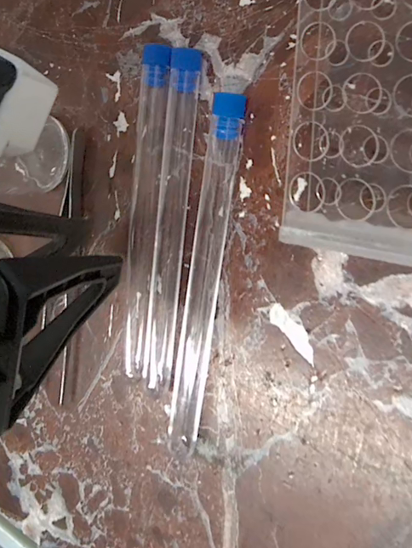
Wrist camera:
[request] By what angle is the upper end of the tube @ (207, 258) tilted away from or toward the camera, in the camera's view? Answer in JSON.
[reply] {"direction": "toward", "degrees": 14}
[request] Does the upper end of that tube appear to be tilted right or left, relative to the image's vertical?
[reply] right
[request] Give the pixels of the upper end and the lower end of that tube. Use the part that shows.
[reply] (232, 93) and (177, 452)
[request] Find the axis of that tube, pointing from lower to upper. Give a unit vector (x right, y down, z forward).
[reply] x=0.17, y=-0.95, z=-0.25
